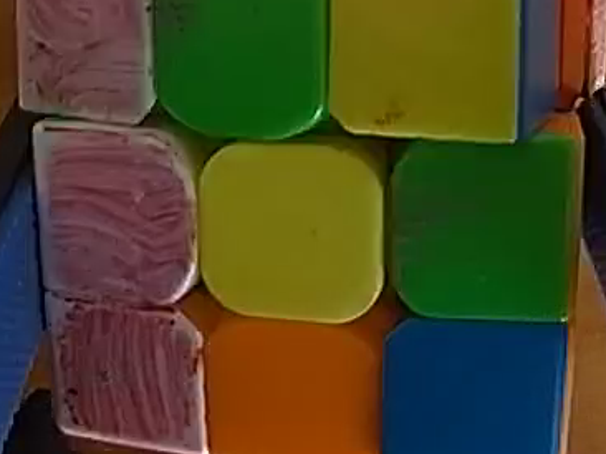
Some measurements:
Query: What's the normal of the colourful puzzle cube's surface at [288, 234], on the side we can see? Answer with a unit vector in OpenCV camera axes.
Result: [-0.20, 0.29, -0.94]
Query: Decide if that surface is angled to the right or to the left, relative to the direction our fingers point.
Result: Left.
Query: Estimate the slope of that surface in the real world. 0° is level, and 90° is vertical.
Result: 7°.
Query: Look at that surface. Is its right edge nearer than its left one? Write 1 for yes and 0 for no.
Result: 1
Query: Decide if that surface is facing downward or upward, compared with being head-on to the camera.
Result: Down.
